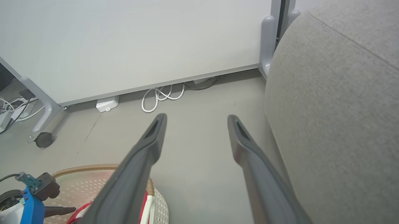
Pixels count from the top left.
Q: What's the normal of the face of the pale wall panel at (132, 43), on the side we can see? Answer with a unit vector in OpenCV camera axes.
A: (0.04, 0.73, -0.68)
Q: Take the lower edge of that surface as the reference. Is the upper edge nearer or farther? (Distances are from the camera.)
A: nearer
